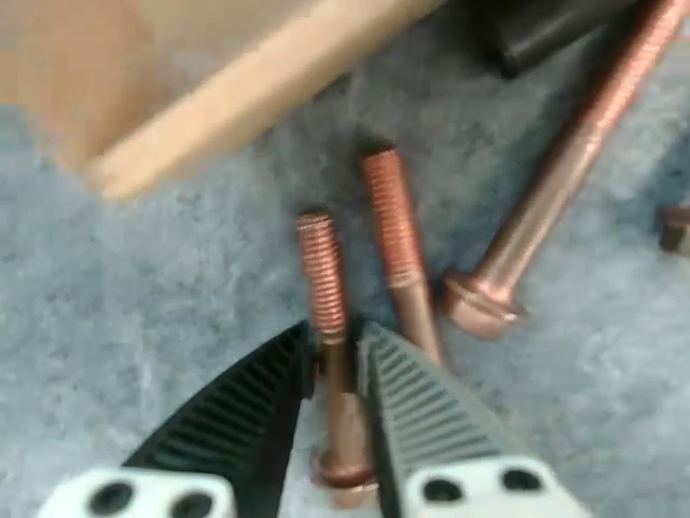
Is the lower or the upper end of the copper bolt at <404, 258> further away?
lower
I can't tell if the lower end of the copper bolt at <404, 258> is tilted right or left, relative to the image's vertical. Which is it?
right
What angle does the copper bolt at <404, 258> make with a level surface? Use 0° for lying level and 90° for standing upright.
1 degree
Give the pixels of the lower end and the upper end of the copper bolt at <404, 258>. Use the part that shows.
<429, 367> and <379, 151>
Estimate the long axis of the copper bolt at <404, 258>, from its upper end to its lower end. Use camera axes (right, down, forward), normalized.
(0.25, 0.93, 0.28)
